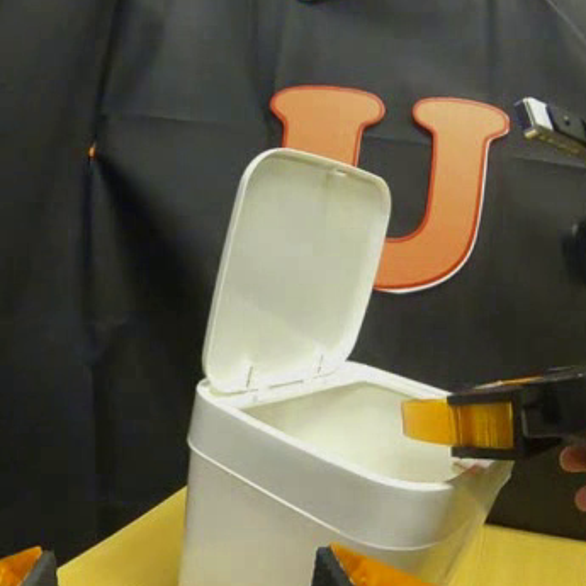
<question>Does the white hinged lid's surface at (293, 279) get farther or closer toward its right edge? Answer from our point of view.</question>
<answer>farther</answer>
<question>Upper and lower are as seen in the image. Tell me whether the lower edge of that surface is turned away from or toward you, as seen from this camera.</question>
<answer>away from me</answer>
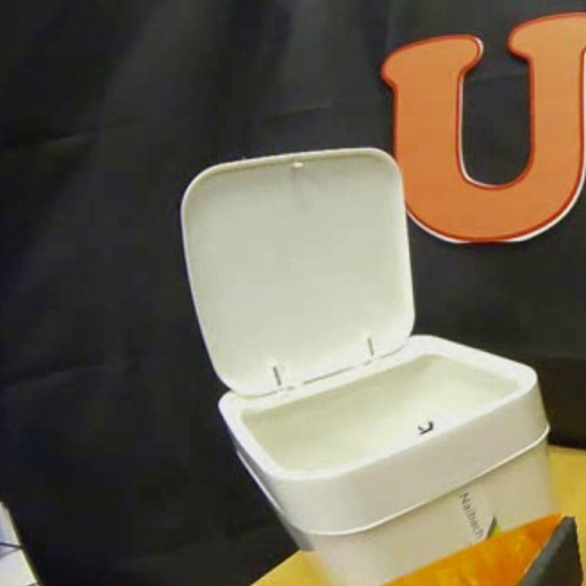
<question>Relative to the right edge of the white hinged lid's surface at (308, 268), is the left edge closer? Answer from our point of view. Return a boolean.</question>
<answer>true</answer>
